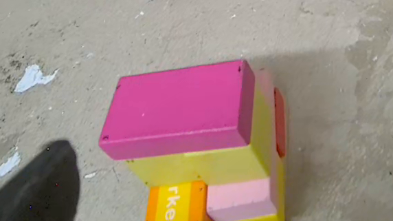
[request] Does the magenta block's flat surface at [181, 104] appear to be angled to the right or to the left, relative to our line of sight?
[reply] Left
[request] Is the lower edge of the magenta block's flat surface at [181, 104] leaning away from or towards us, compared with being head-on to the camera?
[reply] Towards
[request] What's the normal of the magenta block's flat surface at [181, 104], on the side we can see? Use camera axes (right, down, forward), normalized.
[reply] (-0.39, -0.44, -0.81)
